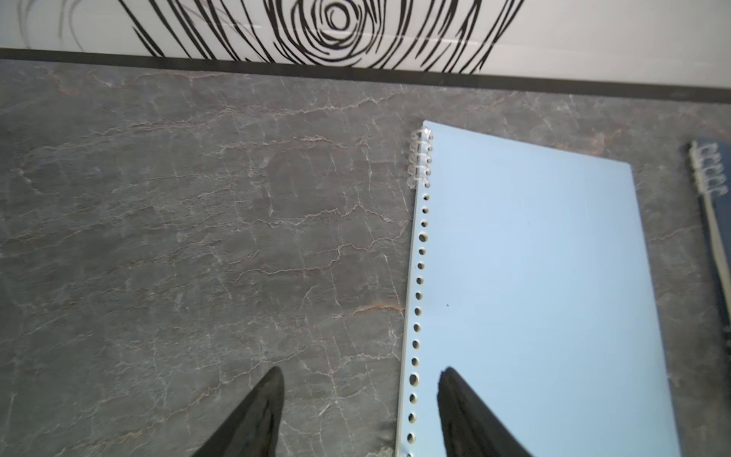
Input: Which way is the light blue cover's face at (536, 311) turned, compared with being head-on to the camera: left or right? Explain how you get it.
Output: Normal (right, down, forward): [0.13, -0.26, -0.96]
Result: right
